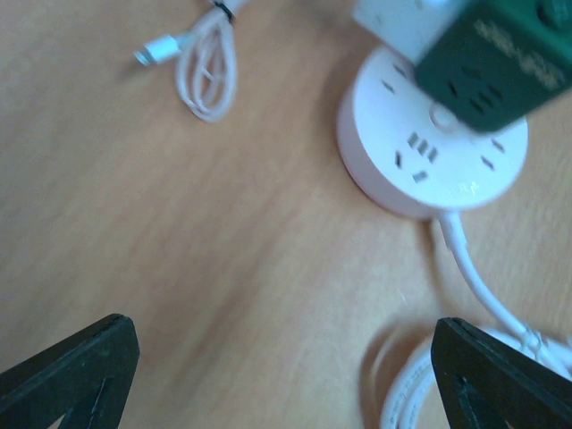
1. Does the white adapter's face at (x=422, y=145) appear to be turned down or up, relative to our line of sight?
up
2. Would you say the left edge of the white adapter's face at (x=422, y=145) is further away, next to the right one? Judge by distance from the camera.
no
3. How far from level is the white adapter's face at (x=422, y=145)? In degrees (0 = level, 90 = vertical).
1 degree
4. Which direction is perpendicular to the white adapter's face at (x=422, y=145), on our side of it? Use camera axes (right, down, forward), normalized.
(0.15, -0.17, -0.97)
